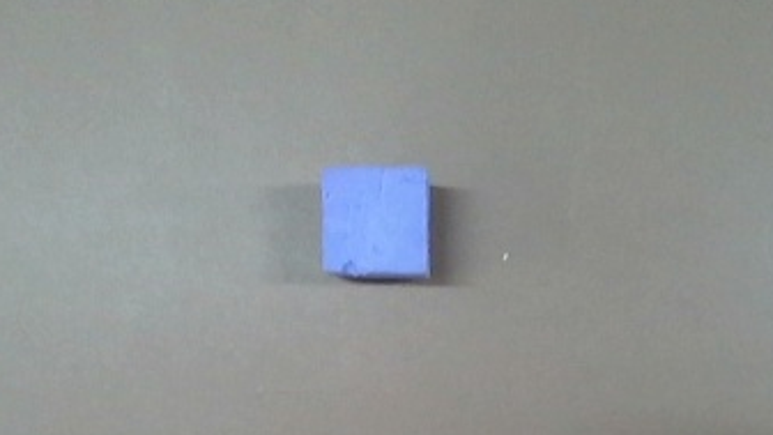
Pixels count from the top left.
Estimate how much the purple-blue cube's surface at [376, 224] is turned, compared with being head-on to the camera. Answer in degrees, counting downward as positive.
-5
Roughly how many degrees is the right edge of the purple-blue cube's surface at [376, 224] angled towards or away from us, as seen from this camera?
towards by 5°
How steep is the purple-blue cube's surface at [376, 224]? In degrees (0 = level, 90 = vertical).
1°
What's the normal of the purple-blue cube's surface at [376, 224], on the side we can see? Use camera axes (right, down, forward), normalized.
[-0.08, -0.10, -0.99]
